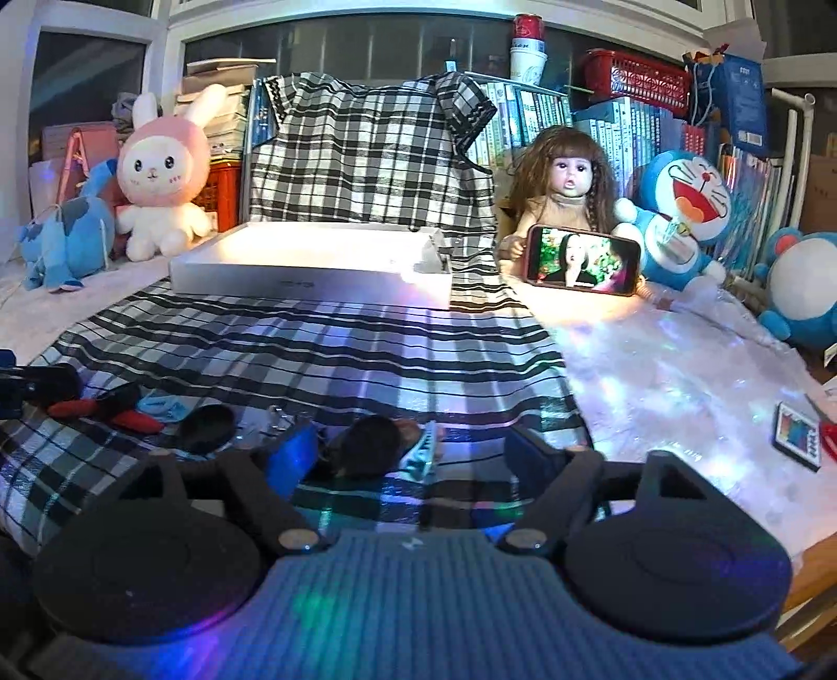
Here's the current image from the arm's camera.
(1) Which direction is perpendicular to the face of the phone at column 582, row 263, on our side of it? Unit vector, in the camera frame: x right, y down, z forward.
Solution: [-0.04, 0.26, -0.97]
